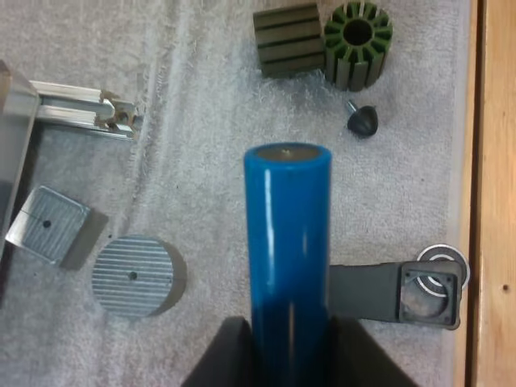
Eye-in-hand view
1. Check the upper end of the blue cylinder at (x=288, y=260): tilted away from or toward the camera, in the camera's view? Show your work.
Ends: upper (x=286, y=143); lower (x=290, y=386)
Axis, lower to upper (right, down, forward): x=-0.04, y=-0.94, z=-0.35
Result: toward the camera
